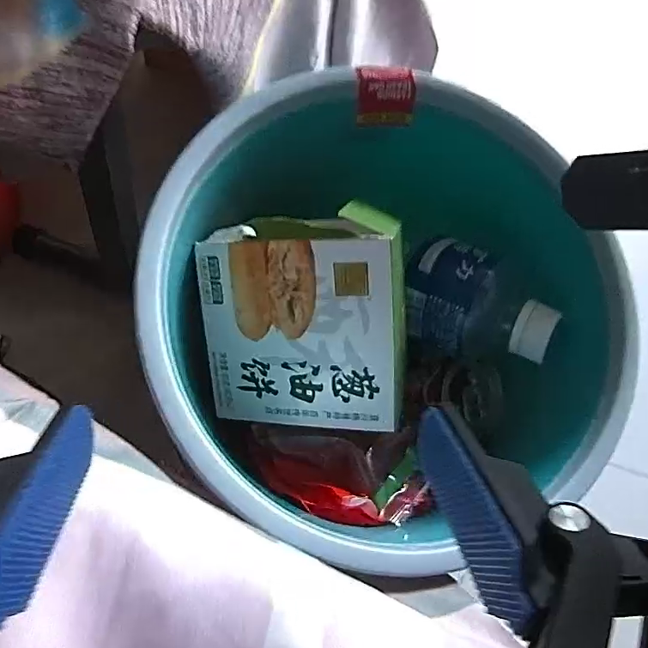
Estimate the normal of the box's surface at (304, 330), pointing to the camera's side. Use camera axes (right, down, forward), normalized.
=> (-0.24, 0.34, -0.91)
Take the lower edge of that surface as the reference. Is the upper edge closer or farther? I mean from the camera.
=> Closer
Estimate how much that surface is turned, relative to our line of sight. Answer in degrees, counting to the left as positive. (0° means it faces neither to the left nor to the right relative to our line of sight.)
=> 17
